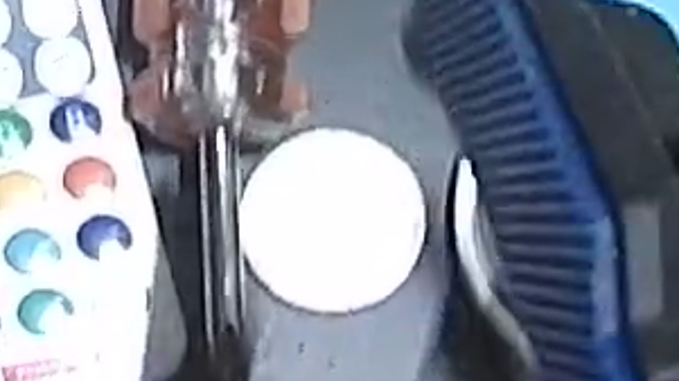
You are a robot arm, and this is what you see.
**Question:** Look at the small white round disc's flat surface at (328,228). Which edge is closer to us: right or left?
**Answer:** left

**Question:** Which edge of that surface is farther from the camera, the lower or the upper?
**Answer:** upper

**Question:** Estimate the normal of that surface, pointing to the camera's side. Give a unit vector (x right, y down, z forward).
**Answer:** [0.17, -0.24, -0.96]

